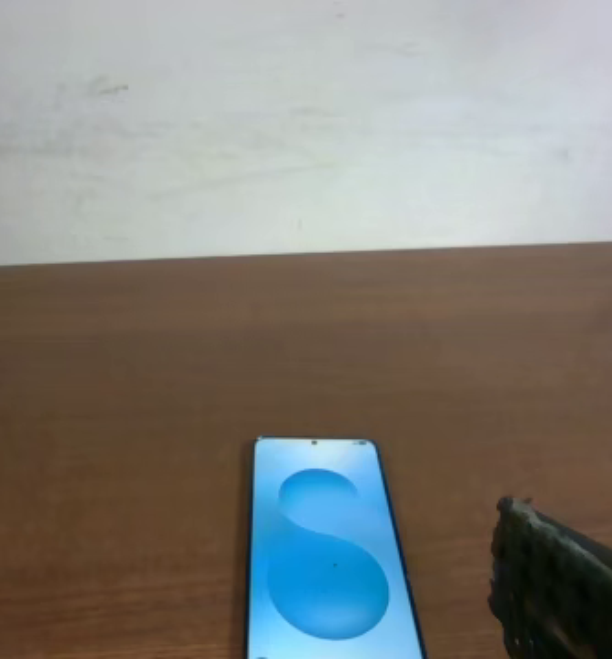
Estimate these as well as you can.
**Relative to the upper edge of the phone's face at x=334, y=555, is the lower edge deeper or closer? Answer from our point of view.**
closer

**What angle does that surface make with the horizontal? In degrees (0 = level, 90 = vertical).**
1°

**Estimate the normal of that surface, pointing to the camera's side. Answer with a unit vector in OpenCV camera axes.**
x=0.04, y=-0.86, z=-0.52

